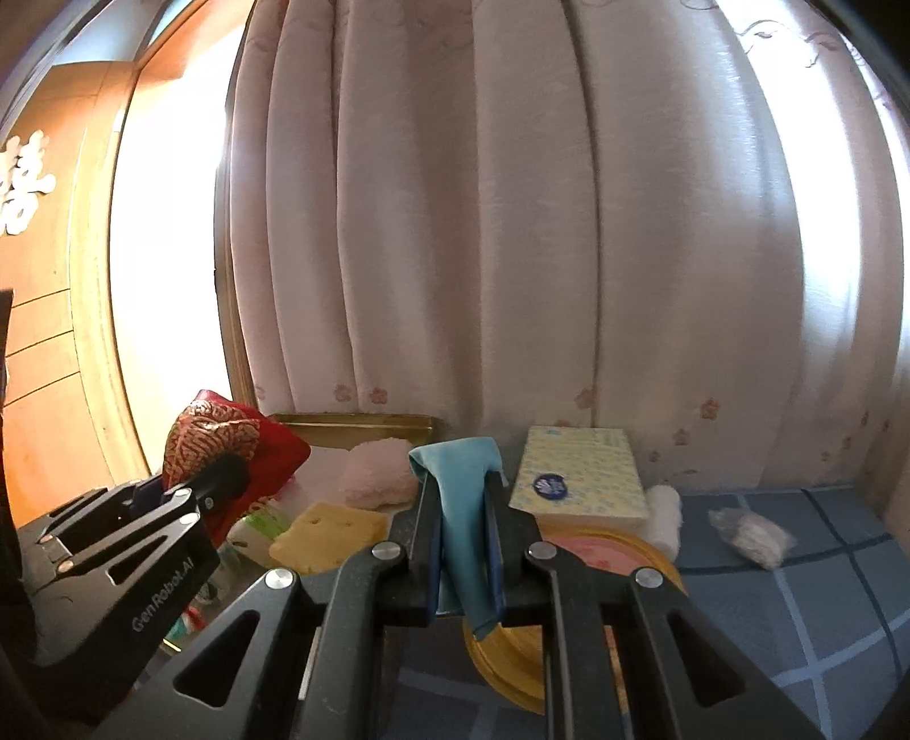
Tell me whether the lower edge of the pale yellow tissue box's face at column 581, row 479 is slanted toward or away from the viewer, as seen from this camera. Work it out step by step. Normal (right, down, forward): (-0.05, -0.96, -0.29)
Result: toward the viewer
